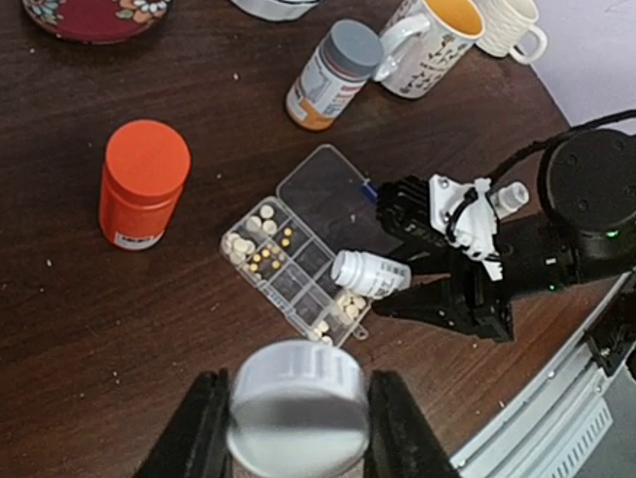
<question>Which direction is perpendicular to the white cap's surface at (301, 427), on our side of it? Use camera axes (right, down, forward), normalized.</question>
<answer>(0.00, 0.27, -0.96)</answer>
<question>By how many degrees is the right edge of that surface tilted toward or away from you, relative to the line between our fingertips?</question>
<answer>Toward by 2 deg</answer>
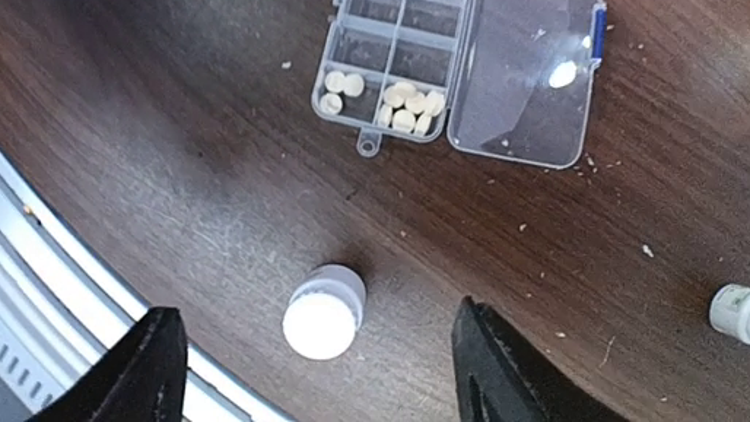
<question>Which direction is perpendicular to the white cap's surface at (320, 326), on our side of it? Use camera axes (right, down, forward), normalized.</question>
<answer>(0.00, 0.02, -1.00)</answer>
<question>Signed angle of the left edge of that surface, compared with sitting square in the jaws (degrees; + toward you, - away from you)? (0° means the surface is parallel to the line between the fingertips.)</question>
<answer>-7</answer>
